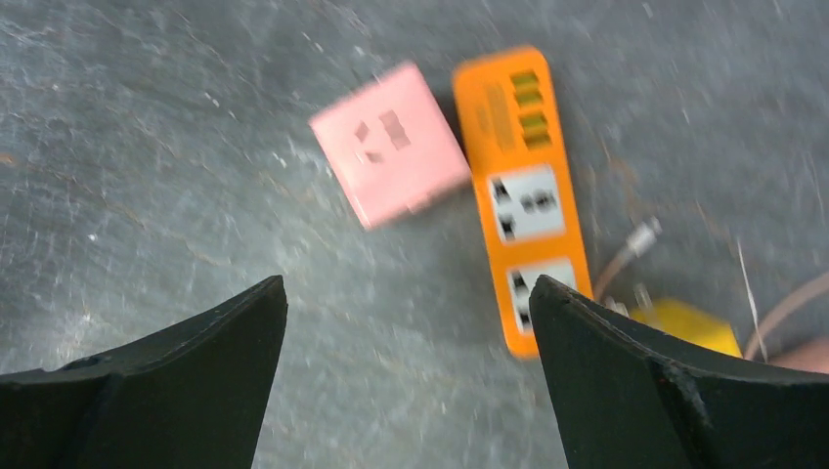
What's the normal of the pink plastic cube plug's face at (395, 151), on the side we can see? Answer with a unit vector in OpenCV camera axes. x=-0.14, y=0.07, z=-0.99
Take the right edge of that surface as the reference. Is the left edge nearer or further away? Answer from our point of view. Further away
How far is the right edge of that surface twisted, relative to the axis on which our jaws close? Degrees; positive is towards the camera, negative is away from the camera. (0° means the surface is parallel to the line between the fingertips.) 9
